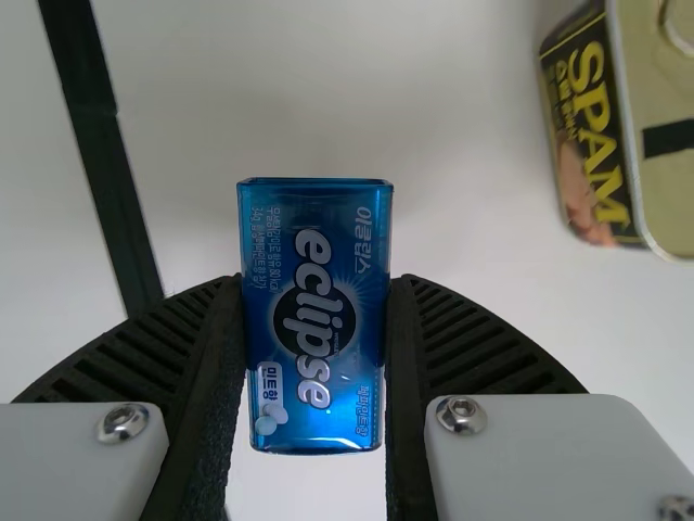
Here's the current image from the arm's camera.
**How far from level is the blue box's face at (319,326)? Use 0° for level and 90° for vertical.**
4 deg.

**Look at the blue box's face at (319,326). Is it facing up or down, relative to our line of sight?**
Down.

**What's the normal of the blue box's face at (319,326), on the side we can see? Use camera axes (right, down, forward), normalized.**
[0.00, 0.17, -0.99]

